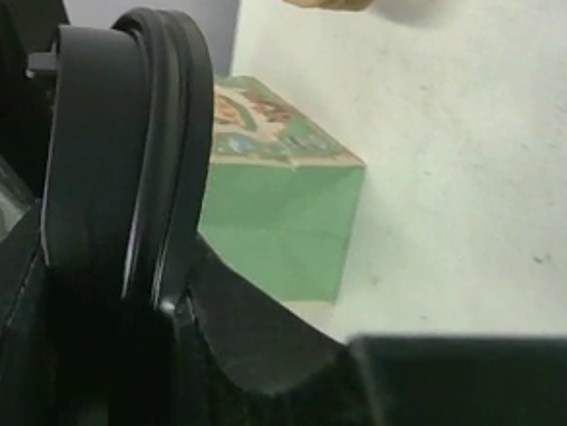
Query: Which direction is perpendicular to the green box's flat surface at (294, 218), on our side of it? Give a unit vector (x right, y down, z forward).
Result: (0.36, 0.45, -0.82)
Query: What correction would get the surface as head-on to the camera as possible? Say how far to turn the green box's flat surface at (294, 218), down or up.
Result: turn it 29 degrees up
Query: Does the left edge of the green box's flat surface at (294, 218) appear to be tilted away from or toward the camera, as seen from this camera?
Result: toward the camera
